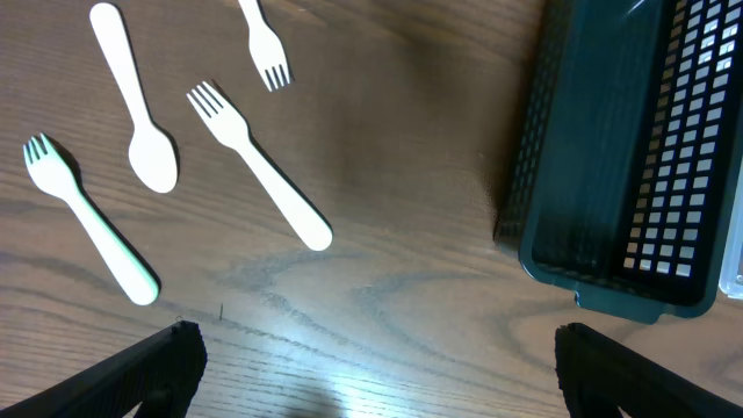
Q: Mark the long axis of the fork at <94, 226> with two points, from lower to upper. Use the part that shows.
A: <153, 301> and <25, 139>
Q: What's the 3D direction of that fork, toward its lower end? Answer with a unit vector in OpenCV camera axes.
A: (0.62, 0.79, 0.01)
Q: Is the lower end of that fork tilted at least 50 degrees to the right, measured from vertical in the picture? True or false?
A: False
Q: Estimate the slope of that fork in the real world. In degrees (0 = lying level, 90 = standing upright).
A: 1 degree
